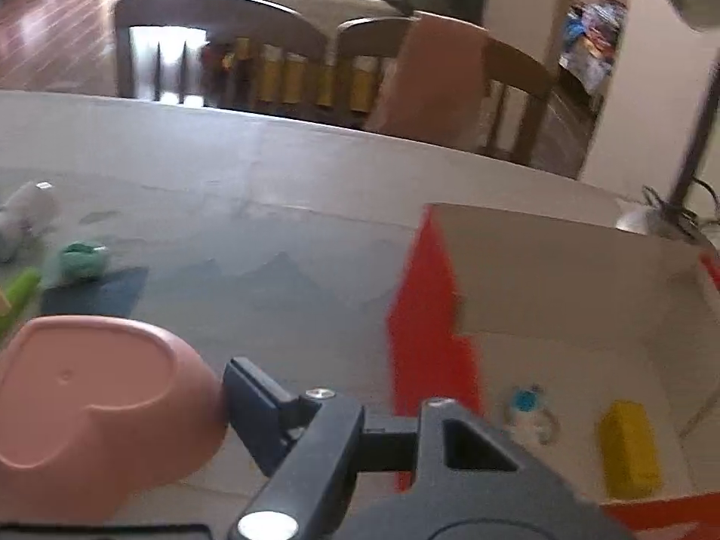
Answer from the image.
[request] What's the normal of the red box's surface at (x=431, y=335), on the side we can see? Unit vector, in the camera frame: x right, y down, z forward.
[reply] (-0.97, -0.12, -0.21)
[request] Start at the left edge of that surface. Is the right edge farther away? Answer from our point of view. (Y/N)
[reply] N
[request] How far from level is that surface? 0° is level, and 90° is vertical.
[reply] 90 deg
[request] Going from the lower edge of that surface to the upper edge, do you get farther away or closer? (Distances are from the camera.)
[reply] farther away
